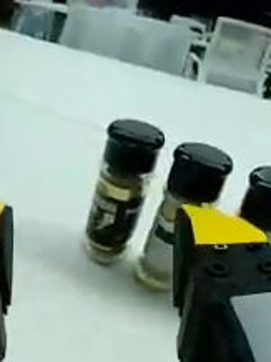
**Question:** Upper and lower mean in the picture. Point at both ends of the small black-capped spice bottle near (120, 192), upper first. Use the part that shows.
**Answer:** (141, 121) and (97, 261)

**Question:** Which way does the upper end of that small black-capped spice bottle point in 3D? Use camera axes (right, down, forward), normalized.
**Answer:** x=0.25, y=-0.85, z=-0.46

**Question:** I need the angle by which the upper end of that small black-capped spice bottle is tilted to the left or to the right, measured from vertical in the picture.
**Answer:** 17° right.

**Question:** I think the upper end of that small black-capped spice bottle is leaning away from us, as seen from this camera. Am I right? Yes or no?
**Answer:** No.

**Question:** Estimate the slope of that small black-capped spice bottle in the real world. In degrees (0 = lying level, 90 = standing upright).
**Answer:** 89°.

